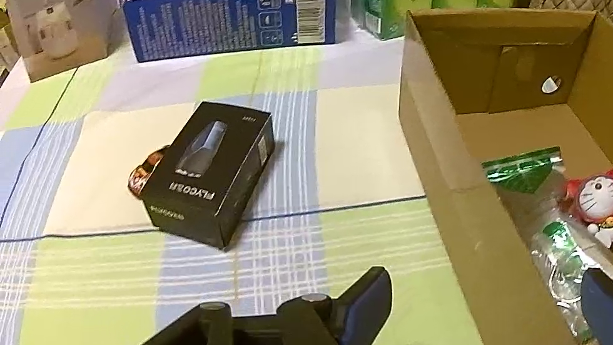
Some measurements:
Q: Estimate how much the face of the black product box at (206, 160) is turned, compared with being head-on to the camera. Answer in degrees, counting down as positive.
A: -46
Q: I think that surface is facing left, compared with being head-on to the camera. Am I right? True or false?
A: true
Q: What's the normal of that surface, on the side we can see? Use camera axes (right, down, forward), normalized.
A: (-0.07, -0.69, -0.72)
